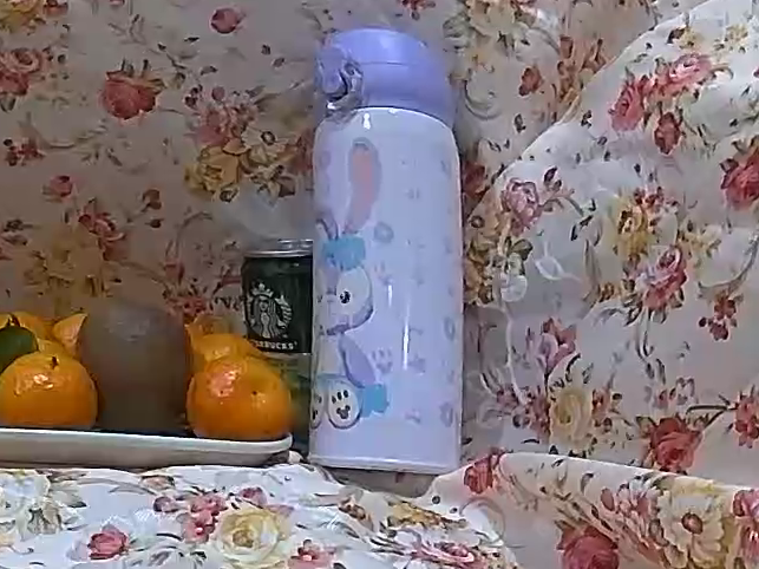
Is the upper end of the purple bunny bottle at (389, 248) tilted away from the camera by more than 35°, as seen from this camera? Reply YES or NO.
NO

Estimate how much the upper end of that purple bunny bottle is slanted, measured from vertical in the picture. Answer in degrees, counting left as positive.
-1

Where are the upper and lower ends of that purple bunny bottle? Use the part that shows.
(385, 29) and (379, 470)

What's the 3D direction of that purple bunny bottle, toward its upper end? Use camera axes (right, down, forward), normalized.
(0.05, -0.98, 0.21)

